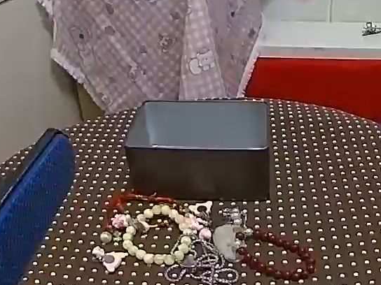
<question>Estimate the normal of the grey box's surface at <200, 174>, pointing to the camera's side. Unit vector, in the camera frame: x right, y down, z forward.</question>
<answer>[-0.13, 0.58, -0.80]</answer>
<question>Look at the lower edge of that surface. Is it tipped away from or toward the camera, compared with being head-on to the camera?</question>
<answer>away</answer>
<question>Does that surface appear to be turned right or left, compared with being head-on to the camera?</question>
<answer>left</answer>
